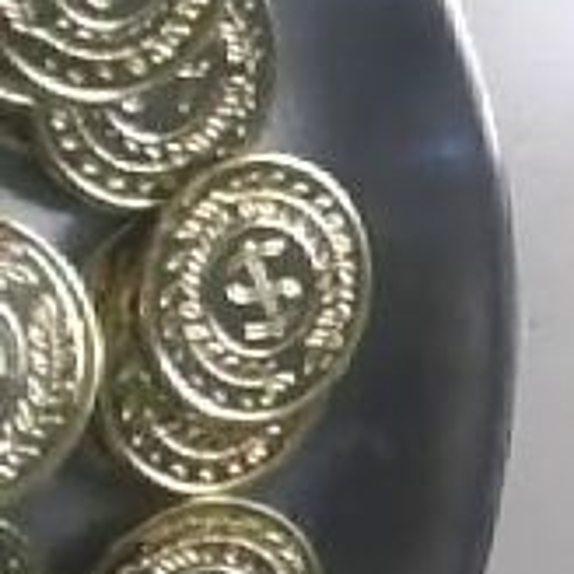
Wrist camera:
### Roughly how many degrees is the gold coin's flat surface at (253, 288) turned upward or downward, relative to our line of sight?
Down by 5°.

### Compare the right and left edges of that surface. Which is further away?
Right.

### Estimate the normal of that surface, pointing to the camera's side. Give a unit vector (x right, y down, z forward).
(0.63, 0.07, -0.77)

